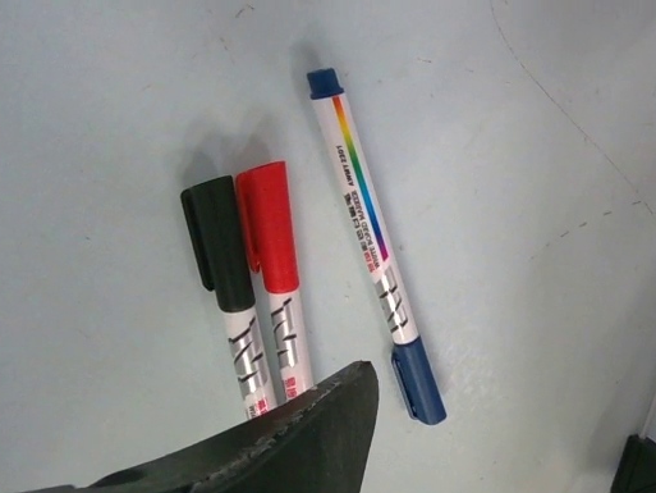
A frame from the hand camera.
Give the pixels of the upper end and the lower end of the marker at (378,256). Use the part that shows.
(320,70) and (432,425)
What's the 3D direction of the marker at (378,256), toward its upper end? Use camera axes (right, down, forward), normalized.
x=-0.30, y=-0.90, z=-0.33
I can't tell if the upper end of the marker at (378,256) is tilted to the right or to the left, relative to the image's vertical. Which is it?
to the left
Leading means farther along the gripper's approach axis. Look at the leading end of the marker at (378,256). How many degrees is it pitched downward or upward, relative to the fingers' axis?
70° upward
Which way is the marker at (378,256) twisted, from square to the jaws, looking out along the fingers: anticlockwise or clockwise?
anticlockwise
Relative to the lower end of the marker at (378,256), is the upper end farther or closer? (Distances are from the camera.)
closer
